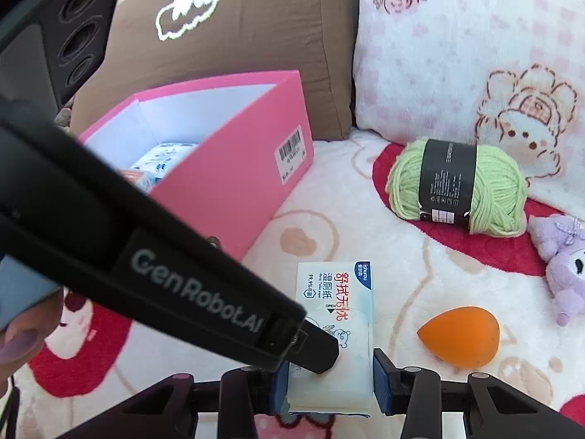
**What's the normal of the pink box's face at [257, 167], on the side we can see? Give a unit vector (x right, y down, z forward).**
x=0.84, y=0.22, z=-0.49

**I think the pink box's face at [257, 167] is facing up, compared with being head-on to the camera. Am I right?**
Nope.

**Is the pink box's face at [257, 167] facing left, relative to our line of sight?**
Nope.

